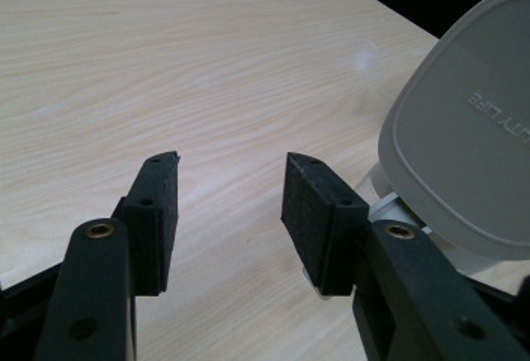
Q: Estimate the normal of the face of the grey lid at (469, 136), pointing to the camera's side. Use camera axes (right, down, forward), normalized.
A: (-0.80, 0.27, -0.54)
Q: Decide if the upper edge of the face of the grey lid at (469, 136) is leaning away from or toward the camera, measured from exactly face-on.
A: toward the camera
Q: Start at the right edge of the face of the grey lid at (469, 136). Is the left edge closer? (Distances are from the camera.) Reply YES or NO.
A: NO
